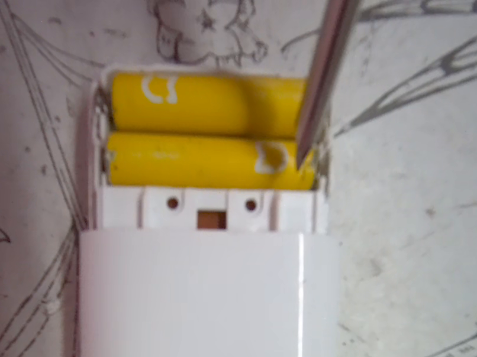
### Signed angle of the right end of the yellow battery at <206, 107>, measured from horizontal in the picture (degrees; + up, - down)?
-4

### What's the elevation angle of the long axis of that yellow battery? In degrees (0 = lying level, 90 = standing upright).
1 degree

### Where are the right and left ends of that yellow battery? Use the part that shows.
<301, 114> and <111, 99>

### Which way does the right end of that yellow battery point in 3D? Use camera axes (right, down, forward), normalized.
[0.99, 0.07, 0.10]

